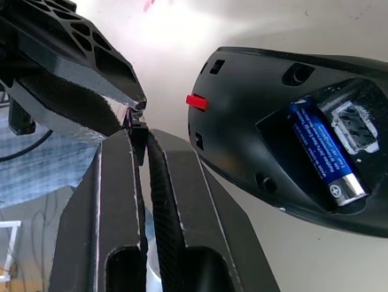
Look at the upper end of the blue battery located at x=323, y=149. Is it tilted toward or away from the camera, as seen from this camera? Away
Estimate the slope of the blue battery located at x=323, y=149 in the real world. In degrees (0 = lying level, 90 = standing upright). 5 degrees
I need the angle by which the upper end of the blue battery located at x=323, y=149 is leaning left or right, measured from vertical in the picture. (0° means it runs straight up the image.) 29 degrees left
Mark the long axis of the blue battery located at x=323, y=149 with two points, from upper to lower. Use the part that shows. x=296, y=101 and x=353, y=202
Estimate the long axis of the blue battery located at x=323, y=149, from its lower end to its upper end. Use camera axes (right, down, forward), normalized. x=-0.34, y=-0.89, z=0.30
